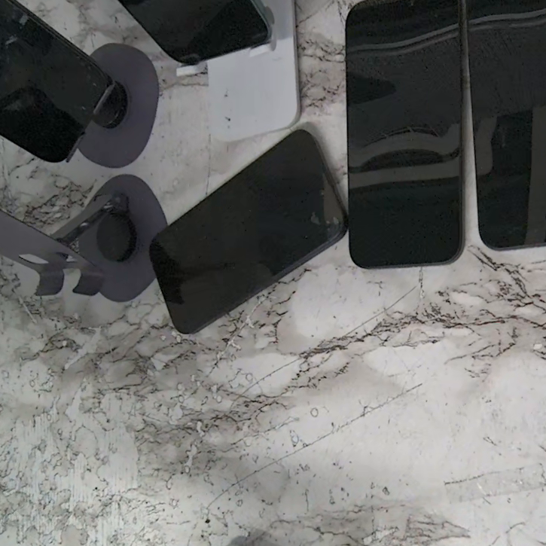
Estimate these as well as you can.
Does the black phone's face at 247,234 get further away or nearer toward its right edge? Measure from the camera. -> Nearer.
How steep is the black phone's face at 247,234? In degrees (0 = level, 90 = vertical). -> 1 degree.
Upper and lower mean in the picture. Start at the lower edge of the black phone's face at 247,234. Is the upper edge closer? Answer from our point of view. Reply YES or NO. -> NO
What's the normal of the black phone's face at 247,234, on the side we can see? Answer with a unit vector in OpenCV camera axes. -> (-0.57, -0.12, -0.81)
